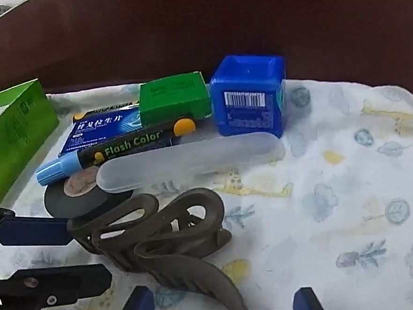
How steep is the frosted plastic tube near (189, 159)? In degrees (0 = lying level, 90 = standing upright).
10 degrees.
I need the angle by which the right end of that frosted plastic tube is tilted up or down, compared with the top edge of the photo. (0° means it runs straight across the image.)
Up by 11 degrees.
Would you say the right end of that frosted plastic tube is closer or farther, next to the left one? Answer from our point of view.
Farther.
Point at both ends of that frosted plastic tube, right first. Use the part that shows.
(283, 143) and (96, 181)
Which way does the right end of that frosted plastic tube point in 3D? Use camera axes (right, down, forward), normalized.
(0.96, -0.18, 0.23)
